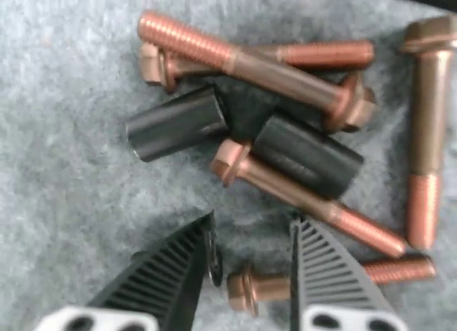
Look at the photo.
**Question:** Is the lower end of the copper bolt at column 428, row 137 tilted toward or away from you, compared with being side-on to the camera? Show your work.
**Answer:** Ends: lower column 419, row 248; upper column 435, row 17
Axis, upper to lower (right, down, forward): [0.07, 0.97, 0.21]
Result: Away from me

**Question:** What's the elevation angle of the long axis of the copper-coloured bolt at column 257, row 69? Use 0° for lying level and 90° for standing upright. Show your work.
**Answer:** Ends: left column 139, row 21; right column 372, row 114
Axis, right to left (right, down, forward): [-0.93, -0.37, 0.00]
Up: [-0.17, 0.21, -0.96]
Result: 5°

